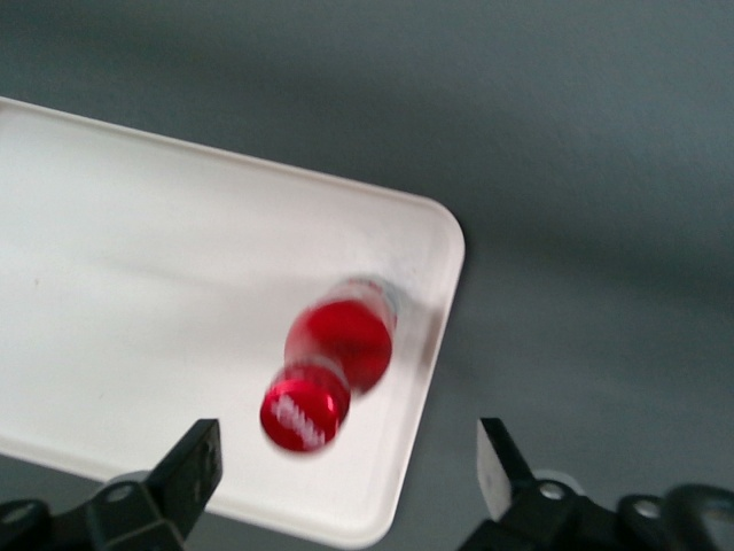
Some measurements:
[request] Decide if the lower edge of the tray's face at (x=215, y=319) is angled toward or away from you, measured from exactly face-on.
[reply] away
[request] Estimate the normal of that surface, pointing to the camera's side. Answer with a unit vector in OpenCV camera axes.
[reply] x=-0.07, y=0.11, z=-0.99
